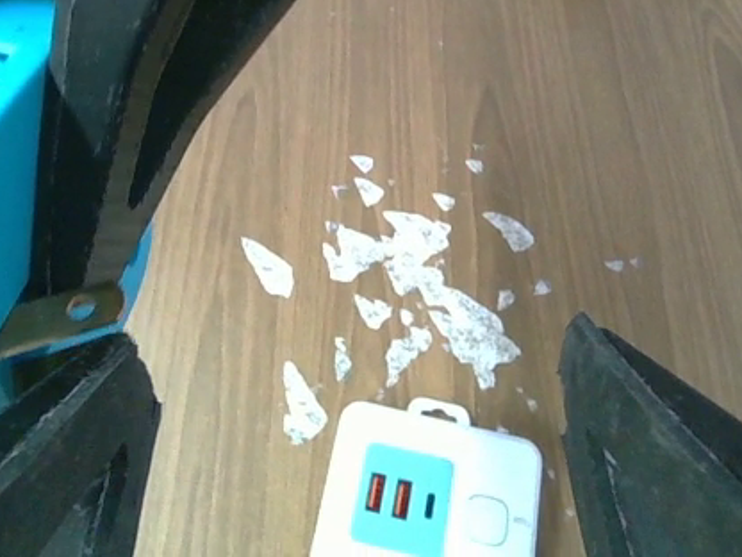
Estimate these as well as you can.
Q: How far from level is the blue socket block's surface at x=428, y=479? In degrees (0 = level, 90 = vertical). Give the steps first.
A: Normal (right, down, forward): [0.03, -0.34, -0.94]
Up: [0.03, -0.35, -0.94]
Result: 1 degree.
